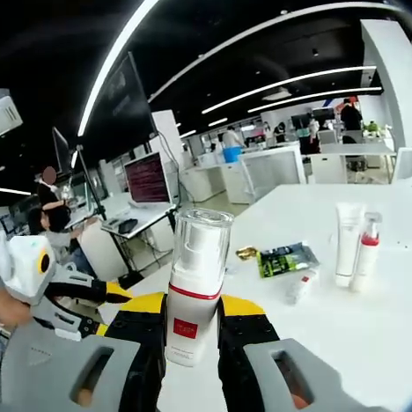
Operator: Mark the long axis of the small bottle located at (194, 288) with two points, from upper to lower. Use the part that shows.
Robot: (207, 209) and (180, 365)
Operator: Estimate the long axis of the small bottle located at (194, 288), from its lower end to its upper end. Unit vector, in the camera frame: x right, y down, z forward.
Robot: (0.14, -0.98, -0.15)
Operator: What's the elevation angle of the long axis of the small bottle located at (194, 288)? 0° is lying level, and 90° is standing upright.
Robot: 65 degrees.
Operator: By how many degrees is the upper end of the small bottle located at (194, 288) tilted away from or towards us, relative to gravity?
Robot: 1 degree towards us.
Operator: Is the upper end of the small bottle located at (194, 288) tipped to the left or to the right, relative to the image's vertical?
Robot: To the right.
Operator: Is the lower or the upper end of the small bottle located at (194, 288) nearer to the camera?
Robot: The upper end.
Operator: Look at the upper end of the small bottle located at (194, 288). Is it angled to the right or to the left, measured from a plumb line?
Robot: To the right.
